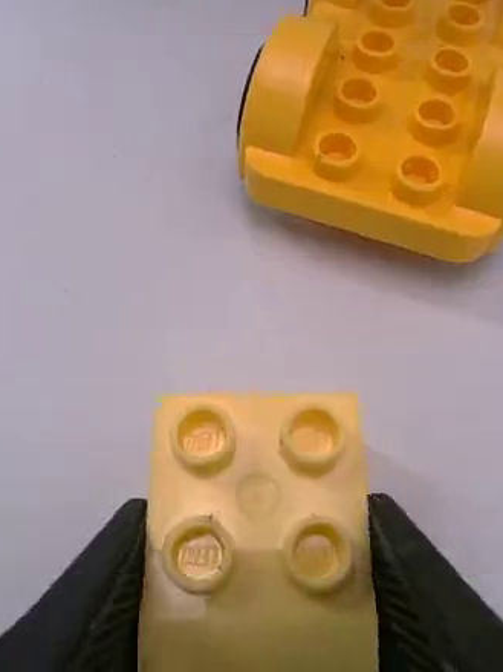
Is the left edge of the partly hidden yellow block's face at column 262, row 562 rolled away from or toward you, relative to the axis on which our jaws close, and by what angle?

3° toward.

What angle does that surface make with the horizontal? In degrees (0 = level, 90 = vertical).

5°.

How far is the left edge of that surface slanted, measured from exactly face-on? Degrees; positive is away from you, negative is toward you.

-2

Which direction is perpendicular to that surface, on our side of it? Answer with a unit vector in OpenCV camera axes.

(0.02, -0.37, -0.93)

